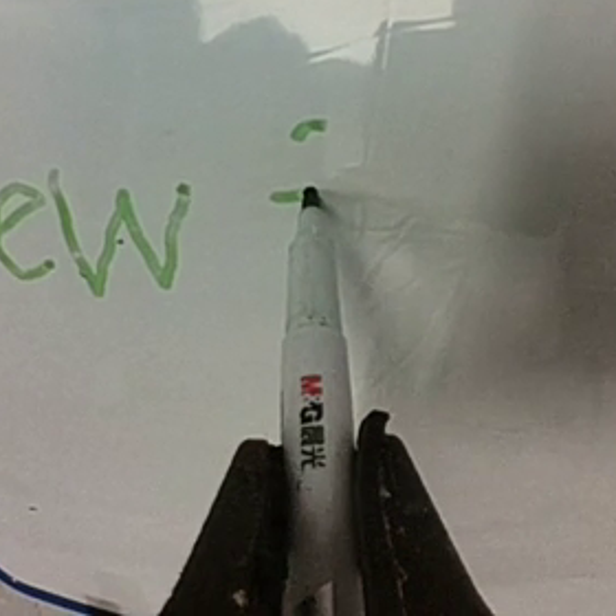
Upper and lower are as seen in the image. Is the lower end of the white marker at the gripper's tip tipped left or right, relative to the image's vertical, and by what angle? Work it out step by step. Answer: Ends: lower x=325, y=615; upper x=309, y=188
Result: 2° right
